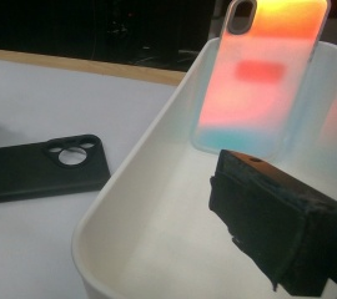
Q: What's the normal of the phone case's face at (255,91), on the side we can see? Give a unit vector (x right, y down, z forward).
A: [-0.11, 0.11, -0.99]
